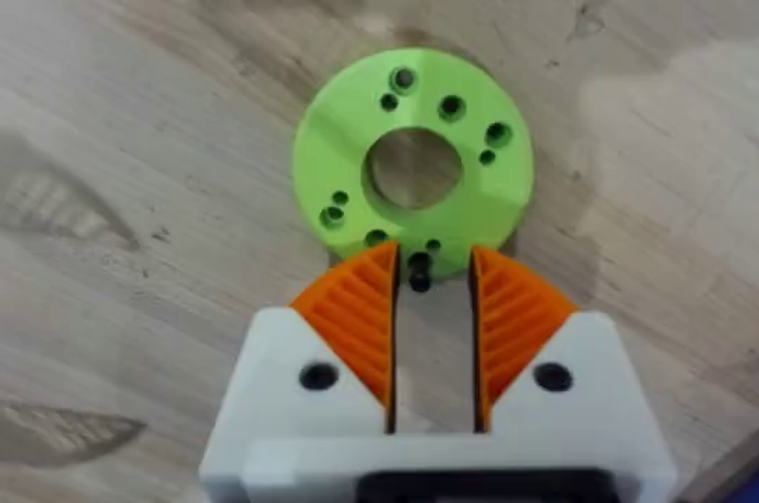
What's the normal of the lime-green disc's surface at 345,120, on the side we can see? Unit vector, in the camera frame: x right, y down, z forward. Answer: (-0.09, 0.42, -0.90)
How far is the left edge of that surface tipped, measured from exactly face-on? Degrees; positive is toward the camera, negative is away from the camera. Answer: -9
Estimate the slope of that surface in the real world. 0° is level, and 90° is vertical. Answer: 1 degree.
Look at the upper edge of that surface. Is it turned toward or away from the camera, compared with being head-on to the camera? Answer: Toward.
